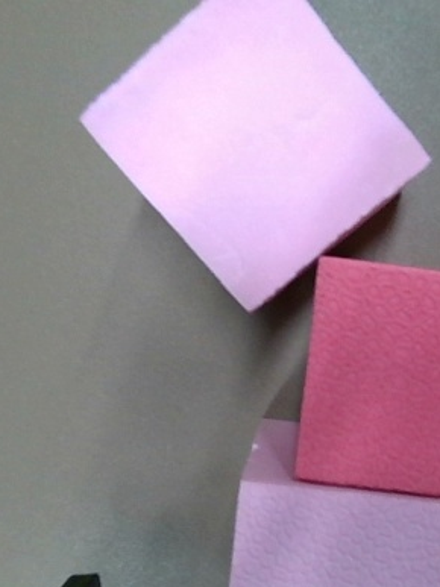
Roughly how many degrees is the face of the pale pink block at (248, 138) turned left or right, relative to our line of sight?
7° left
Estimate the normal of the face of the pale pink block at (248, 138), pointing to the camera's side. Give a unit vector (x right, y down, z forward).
x=-0.17, y=0.08, z=-0.98
